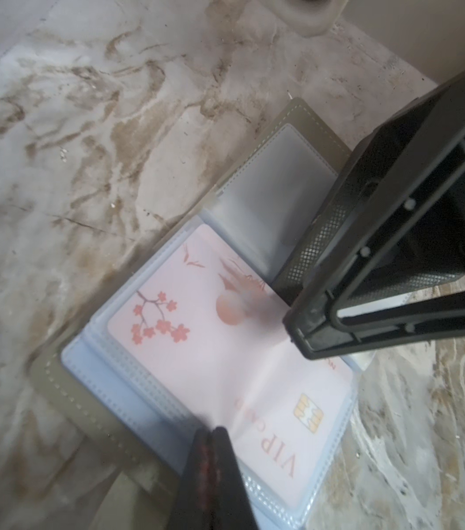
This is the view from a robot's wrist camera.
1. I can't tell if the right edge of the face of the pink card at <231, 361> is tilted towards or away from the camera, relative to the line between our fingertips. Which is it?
away
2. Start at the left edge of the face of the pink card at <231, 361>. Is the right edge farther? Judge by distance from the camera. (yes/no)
yes
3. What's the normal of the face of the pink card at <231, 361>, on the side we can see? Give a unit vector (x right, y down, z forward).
x=0.38, y=-0.38, z=-0.84
